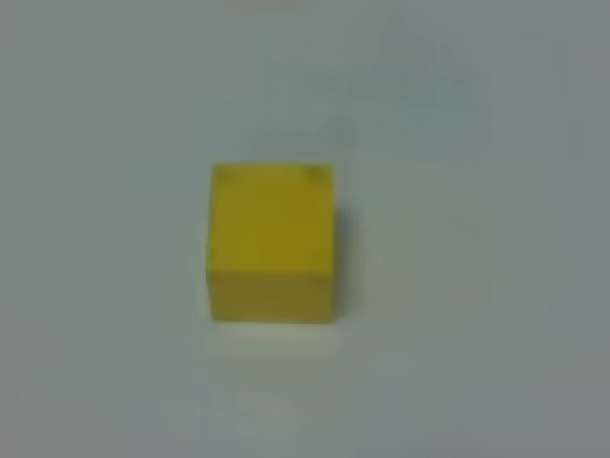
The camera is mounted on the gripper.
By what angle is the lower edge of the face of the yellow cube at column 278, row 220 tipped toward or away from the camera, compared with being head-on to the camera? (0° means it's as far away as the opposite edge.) 29 degrees toward.
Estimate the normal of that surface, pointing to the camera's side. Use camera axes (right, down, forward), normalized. [0.02, -0.47, -0.88]
